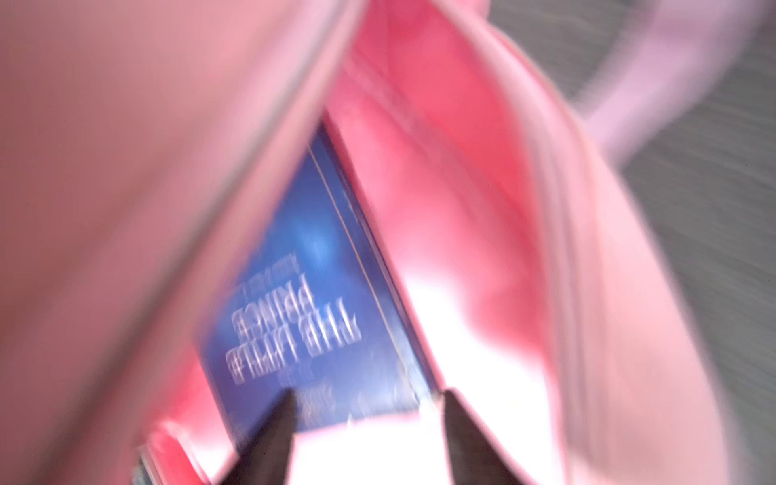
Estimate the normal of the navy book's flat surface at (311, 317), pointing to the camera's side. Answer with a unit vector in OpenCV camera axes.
(-0.29, 0.10, -0.95)
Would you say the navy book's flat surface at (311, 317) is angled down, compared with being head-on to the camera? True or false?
true
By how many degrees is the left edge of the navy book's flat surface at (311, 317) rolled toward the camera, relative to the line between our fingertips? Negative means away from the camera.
-18
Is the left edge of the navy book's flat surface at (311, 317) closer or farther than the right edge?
farther
